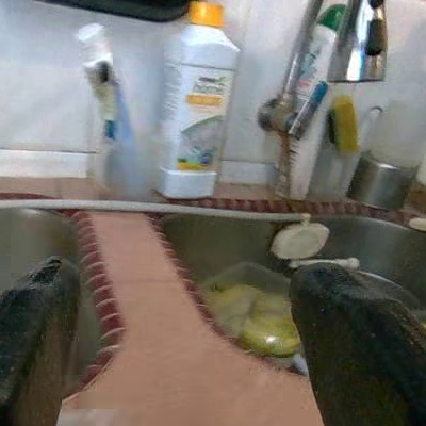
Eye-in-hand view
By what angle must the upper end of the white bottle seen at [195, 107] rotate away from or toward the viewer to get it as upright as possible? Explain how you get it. Ends: upper [207, 2]; lower [184, 199]
Axis, lower to upper (right, down, forward): [0.13, -0.95, -0.30]
Up: [0.17, -0.92, -0.36]
Result: turn it toward the viewer by 4°
